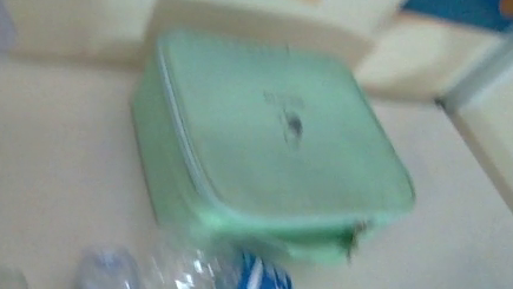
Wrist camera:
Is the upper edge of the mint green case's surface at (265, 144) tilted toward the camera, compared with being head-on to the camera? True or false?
False.
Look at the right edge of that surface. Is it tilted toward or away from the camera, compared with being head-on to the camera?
Away from the camera.
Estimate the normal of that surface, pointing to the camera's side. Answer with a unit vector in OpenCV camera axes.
(0.48, -0.59, -0.65)
